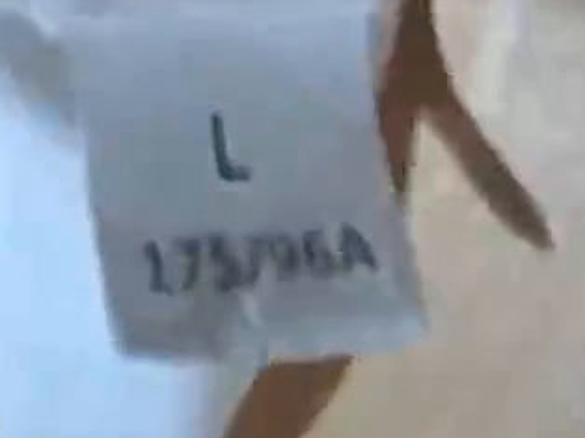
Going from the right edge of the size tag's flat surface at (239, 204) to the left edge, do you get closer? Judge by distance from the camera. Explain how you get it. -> Normal (right, down, forward): (0.26, -0.16, -0.95)
Result: yes
